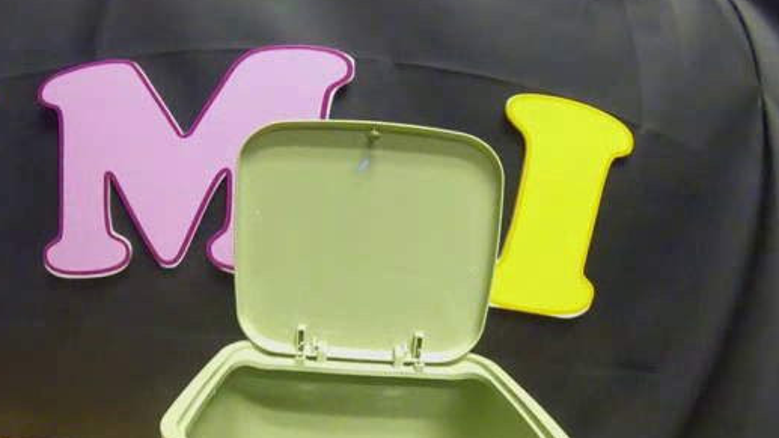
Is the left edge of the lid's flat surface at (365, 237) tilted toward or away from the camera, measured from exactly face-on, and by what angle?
3° toward the camera

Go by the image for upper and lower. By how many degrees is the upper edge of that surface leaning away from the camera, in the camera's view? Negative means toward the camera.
-4

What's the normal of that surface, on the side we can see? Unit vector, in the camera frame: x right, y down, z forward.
[0.10, 0.03, -0.99]

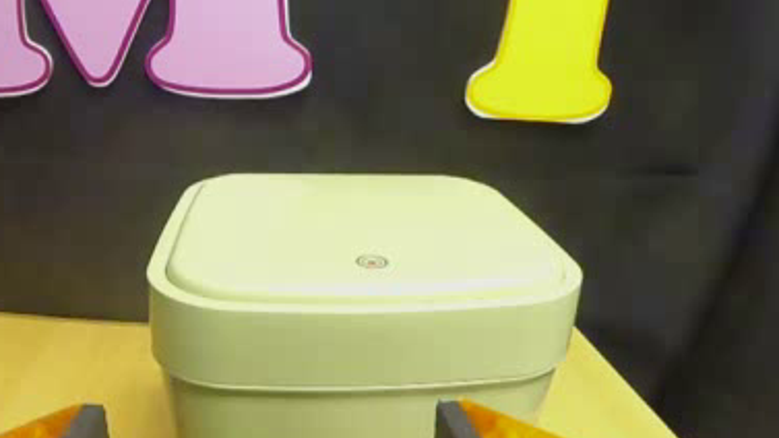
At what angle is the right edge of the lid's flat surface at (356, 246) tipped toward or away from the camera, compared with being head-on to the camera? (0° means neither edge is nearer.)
6° away from the camera

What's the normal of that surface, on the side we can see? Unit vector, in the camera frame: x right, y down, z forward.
[0.05, -0.94, -0.35]

